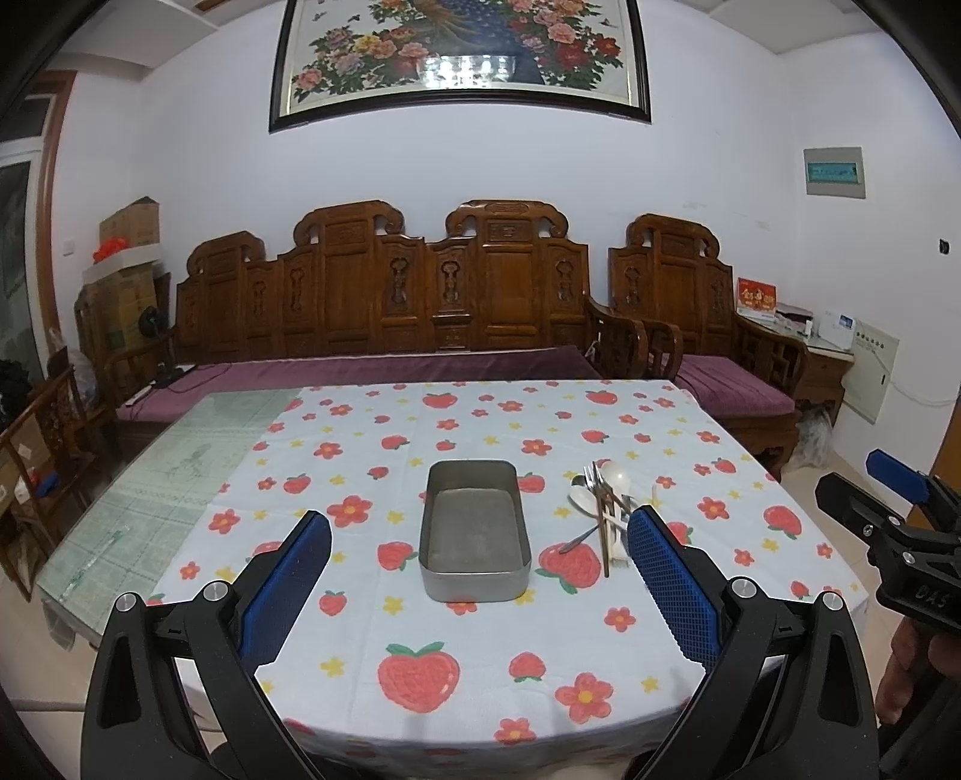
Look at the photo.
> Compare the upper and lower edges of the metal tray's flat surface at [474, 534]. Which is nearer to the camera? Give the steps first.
Normal (right, down, forward): [0.00, -0.91, -0.42]
Result: The lower edge
